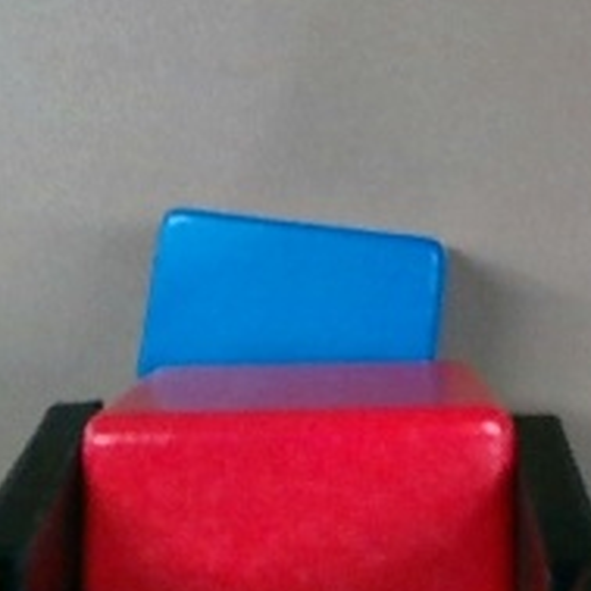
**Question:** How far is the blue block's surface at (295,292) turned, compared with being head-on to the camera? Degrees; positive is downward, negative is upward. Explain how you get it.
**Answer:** Normal (right, down, forward): [-0.17, -0.10, -0.98]
Result: -6

